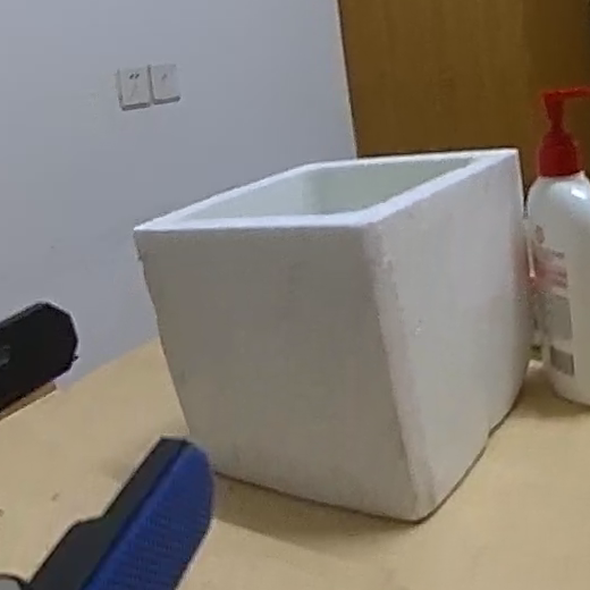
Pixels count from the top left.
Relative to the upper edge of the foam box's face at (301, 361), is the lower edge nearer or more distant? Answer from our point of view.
more distant
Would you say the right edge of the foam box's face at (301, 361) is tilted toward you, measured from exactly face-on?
yes
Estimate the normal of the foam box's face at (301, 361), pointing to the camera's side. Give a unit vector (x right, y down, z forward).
x=-0.61, y=0.35, z=-0.71
